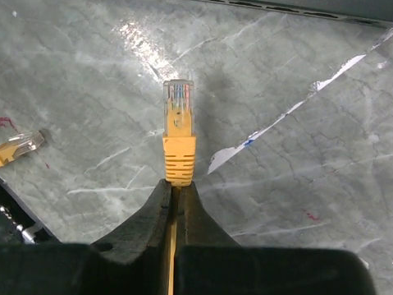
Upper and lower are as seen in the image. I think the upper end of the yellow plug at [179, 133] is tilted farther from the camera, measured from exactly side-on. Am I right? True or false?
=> false
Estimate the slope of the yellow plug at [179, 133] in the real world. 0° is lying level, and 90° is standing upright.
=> 3°
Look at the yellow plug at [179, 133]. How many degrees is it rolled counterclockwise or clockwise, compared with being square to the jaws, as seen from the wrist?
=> counterclockwise by 1°
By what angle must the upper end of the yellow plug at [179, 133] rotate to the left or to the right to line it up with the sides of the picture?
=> turn it to the right by 1°
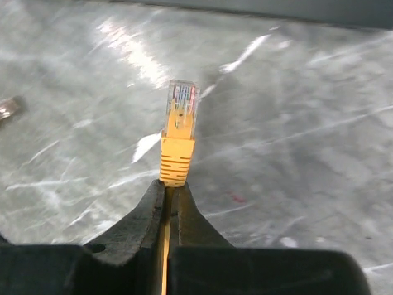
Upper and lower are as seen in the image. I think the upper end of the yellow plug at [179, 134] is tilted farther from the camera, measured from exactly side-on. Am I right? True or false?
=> false
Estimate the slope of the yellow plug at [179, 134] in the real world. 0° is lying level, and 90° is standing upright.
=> 2°
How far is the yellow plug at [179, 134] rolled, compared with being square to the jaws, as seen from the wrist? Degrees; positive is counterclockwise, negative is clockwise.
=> -8
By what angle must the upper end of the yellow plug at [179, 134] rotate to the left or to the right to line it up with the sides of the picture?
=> turn it to the left by 7°
